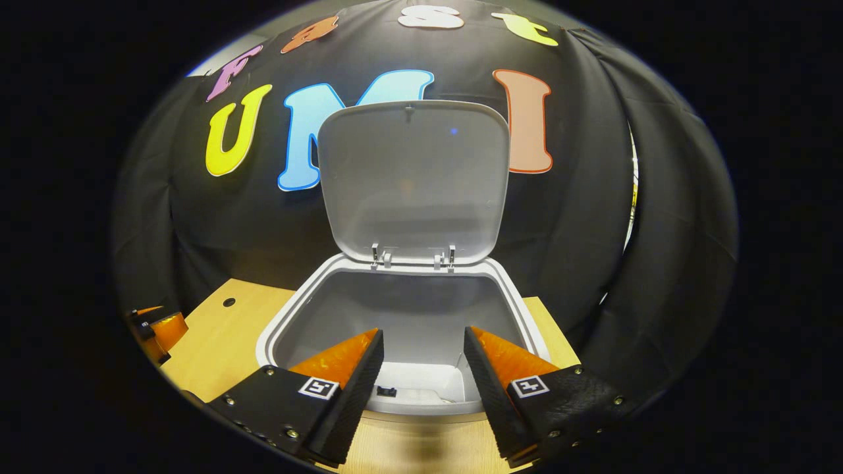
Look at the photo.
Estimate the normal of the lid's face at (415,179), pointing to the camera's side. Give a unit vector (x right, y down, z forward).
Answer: x=-0.06, y=0.50, z=-0.86
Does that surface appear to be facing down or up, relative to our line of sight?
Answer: down
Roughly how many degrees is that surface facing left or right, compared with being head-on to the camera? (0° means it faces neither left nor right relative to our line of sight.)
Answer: left by 5°
